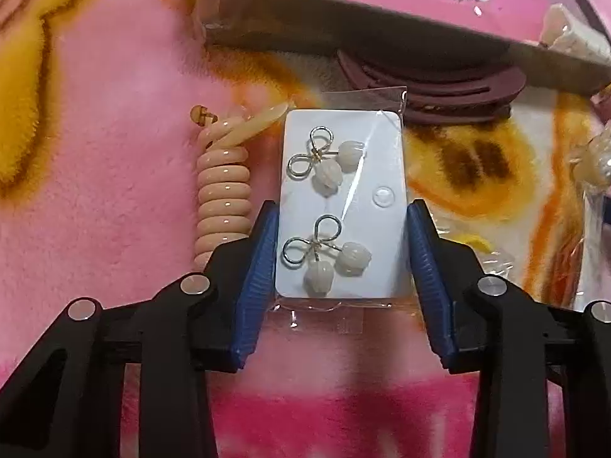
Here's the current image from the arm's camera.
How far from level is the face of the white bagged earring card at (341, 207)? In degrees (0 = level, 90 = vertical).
18°

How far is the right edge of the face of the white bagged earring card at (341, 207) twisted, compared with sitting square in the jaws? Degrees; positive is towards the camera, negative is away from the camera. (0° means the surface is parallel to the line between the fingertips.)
-1

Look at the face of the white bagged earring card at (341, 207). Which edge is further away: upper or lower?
the upper edge

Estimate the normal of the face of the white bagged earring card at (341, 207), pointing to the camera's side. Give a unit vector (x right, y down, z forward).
(-0.05, -0.22, -0.98)

